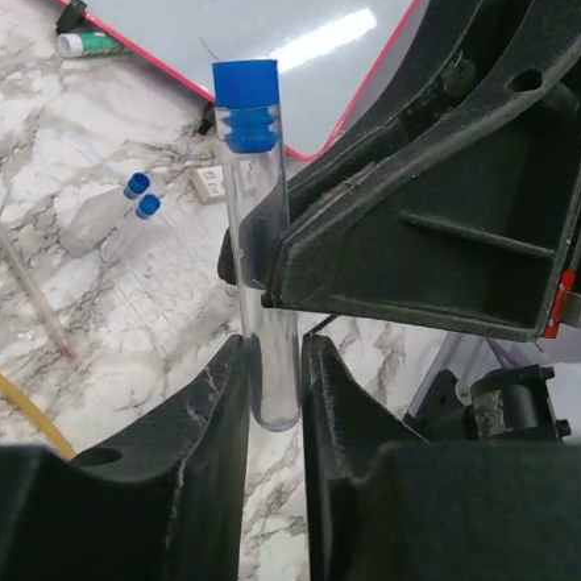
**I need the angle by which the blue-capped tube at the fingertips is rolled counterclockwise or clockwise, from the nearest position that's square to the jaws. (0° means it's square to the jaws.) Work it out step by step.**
Ends: upper (240, 61); lower (277, 431)
Axis, lower to upper (right, down, forward): (-0.07, -0.91, -0.40)
Fingers: (0.01, -0.78, 0.62)
Result: 4 degrees counterclockwise

